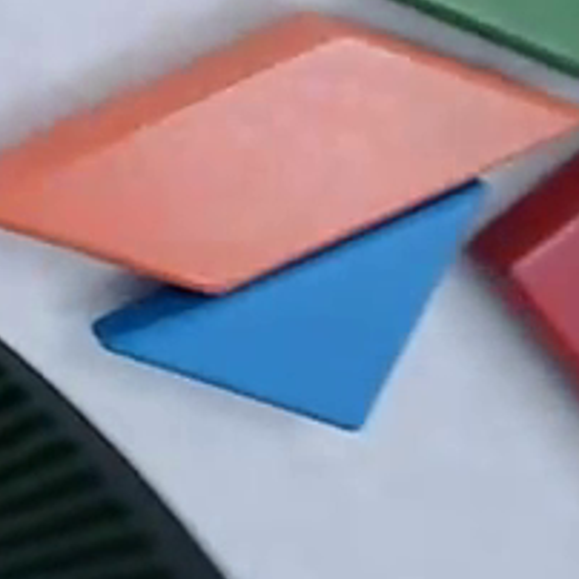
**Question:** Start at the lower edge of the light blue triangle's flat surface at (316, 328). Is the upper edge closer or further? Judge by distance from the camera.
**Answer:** Closer.

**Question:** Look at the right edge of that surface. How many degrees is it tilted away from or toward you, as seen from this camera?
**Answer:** Away by 23 degrees.

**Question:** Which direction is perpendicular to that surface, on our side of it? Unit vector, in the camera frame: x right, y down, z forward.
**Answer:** (0.35, 0.39, -0.85)

